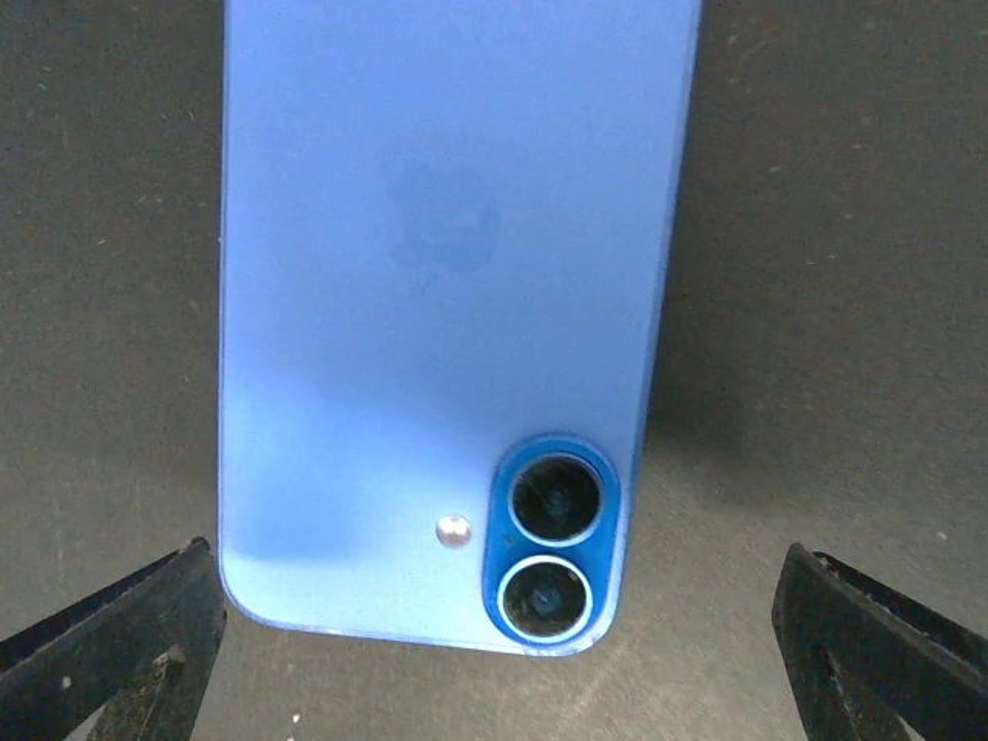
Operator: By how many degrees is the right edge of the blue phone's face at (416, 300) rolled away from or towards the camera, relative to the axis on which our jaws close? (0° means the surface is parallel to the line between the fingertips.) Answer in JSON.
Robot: {"direction": "towards", "degrees": 2}
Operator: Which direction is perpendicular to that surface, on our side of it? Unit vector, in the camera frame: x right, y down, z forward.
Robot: x=-0.05, y=0.16, z=-0.99
